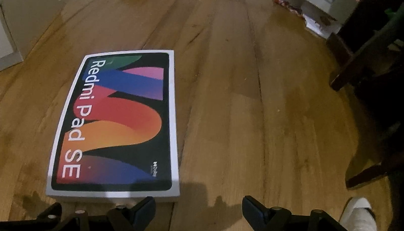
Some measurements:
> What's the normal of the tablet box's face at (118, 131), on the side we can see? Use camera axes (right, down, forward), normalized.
(0.22, -0.57, -0.79)
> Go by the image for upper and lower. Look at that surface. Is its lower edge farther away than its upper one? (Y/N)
N
